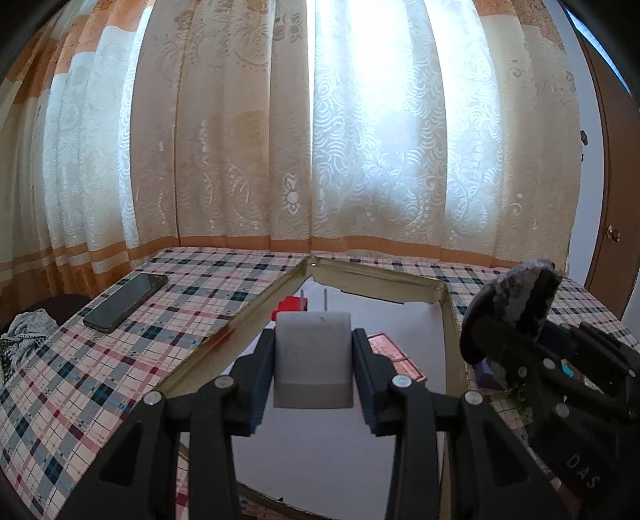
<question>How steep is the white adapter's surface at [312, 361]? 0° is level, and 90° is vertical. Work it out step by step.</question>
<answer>Normal (right, down, forward): x=0.00, y=-0.50, z=-0.87
Up: x=0.02, y=-0.93, z=-0.37
Result: 38 deg</answer>
